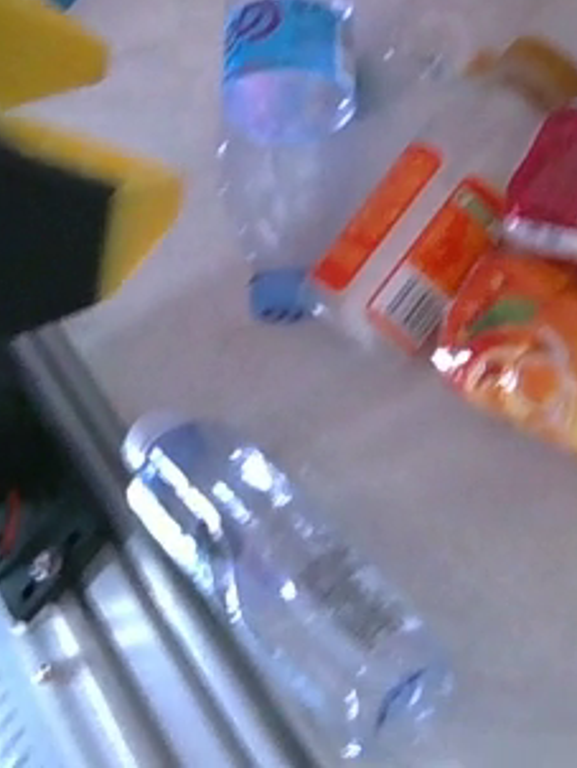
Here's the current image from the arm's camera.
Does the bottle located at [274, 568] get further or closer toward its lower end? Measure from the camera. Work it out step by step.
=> Ends: lower [420, 730]; upper [140, 418]
Axis, upper to lower (right, down, forward): [0.57, 0.48, -0.67]
Result: Closer.
